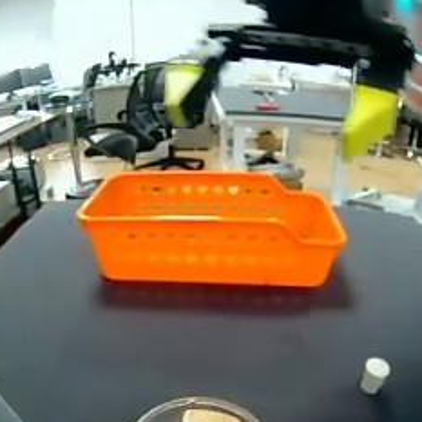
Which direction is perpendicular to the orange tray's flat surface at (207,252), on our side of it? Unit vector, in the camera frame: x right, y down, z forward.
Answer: [-0.07, 0.54, -0.84]
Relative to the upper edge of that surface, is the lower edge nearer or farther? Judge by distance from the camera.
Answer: farther
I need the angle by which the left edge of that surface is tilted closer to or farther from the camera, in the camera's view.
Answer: 6 degrees farther
